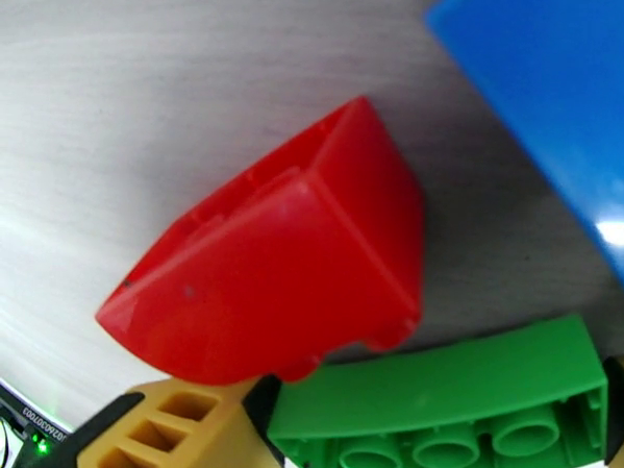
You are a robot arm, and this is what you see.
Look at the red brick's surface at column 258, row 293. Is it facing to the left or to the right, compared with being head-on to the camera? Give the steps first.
Normal (right, down, forward): (-0.21, 0.50, -0.84)
Result: To the left.
